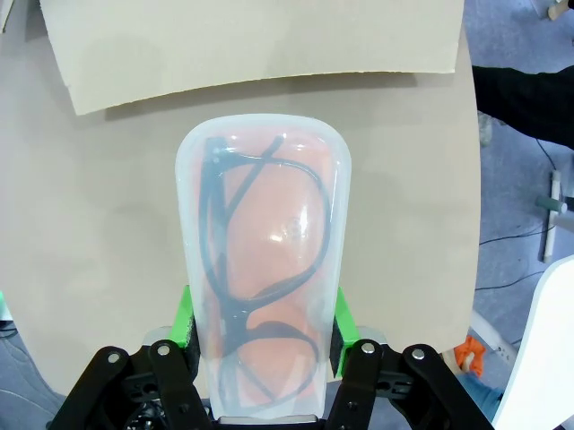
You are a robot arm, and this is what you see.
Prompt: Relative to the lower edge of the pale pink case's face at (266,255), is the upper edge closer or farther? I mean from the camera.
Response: Closer

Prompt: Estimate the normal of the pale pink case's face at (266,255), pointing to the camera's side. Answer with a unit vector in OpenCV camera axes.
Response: [0.06, 0.21, -0.97]

